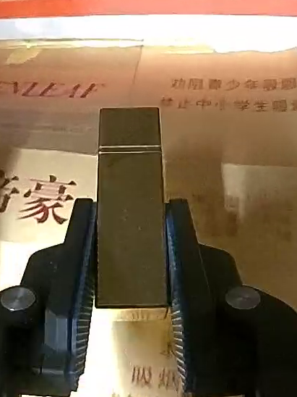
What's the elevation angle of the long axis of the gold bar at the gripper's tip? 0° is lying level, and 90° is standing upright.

5°

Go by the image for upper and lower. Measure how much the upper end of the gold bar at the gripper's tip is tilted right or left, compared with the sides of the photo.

0°

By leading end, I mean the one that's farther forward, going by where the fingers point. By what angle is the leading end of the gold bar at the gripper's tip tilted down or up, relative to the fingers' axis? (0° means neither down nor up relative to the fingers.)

up by 38°

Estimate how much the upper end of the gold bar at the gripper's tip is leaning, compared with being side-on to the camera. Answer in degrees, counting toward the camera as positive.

-24

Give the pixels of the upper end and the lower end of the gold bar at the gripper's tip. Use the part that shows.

<131, 108> and <130, 308>

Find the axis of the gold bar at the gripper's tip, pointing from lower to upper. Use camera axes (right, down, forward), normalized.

(-0.01, -0.91, 0.41)

